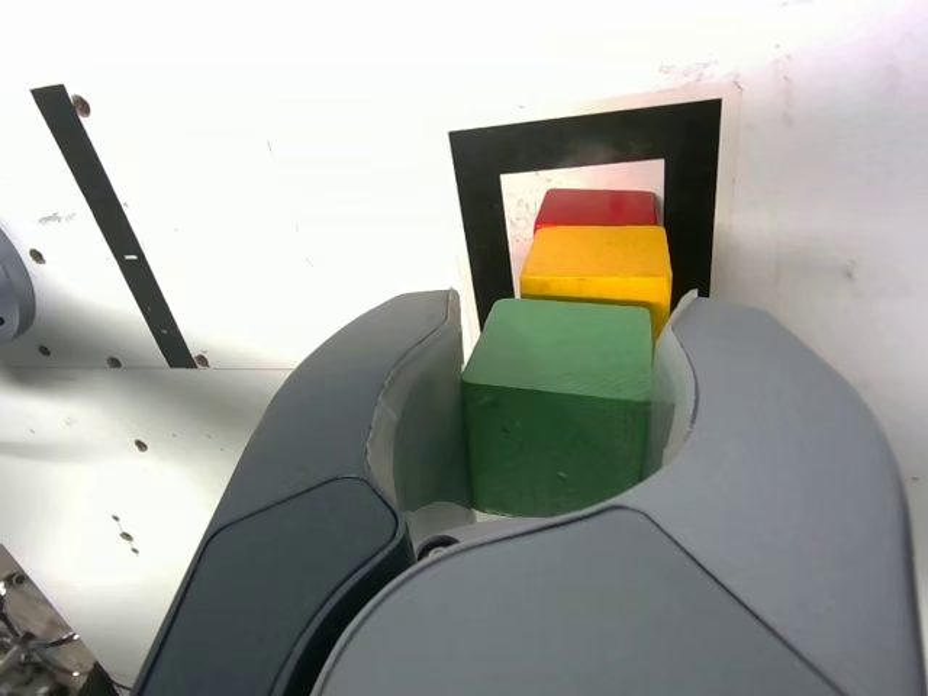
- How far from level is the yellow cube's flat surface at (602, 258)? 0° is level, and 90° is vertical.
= 88°.
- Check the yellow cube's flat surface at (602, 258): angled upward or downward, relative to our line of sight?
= Up.
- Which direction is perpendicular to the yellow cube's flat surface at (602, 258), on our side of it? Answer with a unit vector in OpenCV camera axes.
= [-0.10, -0.83, -0.54]
